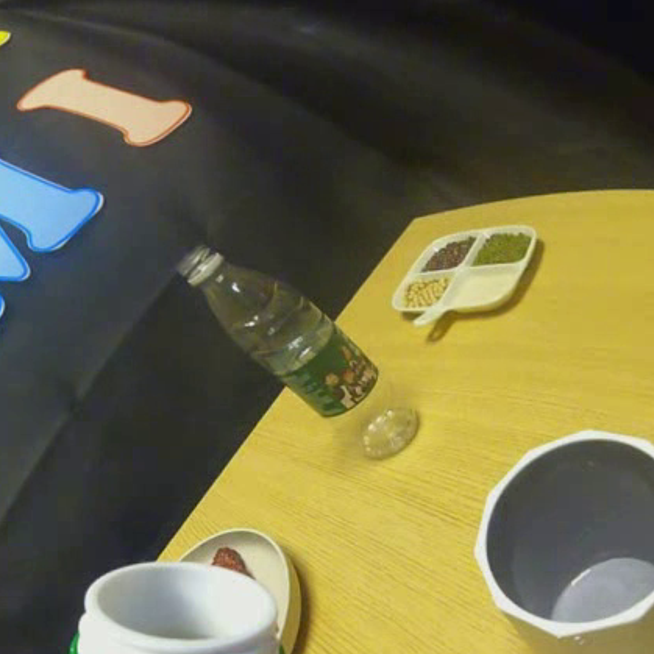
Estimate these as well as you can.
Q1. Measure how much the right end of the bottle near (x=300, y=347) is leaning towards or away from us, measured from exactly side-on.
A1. 28 degrees away from us

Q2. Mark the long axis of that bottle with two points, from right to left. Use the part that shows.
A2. (x=402, y=448) and (x=186, y=256)

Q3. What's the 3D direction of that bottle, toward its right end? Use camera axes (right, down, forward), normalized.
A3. [0.60, 0.68, 0.43]

